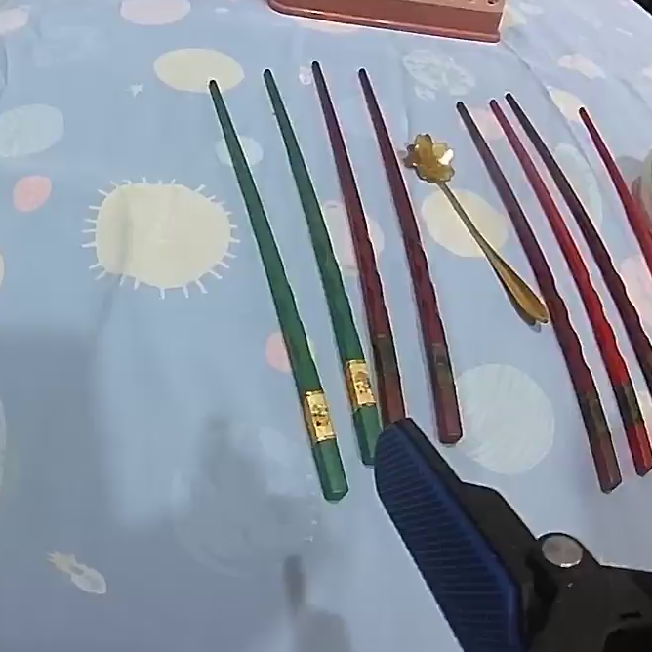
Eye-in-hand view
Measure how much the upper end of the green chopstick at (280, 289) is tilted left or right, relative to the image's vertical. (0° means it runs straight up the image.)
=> left by 17 degrees
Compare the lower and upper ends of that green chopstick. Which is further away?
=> upper
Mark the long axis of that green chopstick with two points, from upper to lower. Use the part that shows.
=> (211, 81) and (337, 501)
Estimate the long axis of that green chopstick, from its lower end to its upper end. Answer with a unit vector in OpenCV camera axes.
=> (-0.28, -0.81, 0.52)
